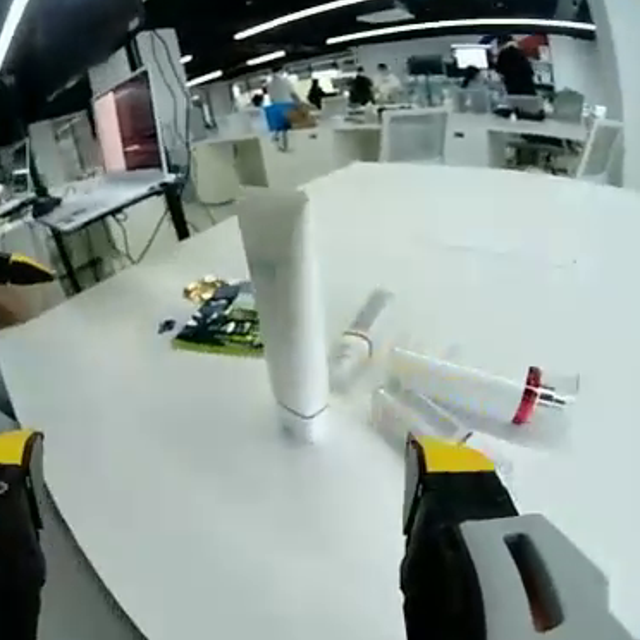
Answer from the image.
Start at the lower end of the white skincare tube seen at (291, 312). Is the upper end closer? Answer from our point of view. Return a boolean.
true
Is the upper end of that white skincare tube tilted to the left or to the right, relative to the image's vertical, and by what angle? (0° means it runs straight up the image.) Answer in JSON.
{"direction": "left", "degrees": 10}
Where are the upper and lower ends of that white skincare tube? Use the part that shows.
(265, 185) and (310, 441)
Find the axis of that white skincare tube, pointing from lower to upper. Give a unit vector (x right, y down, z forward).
x=-0.12, y=-0.85, z=-0.52
